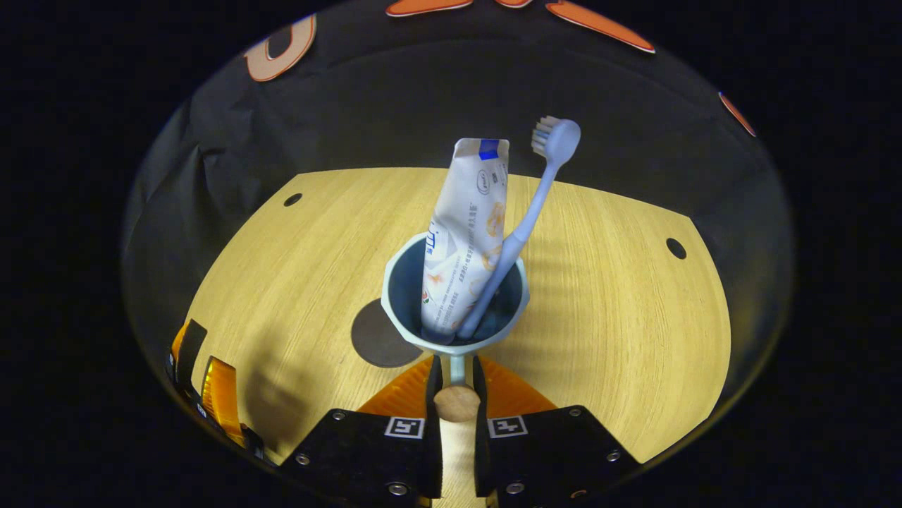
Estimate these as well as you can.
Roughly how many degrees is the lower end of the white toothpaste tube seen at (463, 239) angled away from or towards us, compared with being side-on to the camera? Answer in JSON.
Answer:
{"direction": "away", "degrees": 27}
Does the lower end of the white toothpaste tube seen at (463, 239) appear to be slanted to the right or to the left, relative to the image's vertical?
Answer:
Left
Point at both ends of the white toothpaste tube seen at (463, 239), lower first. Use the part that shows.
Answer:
(436, 342) and (489, 136)
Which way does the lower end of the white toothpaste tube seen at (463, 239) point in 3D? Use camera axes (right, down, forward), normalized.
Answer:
x=-0.19, y=0.89, z=0.41
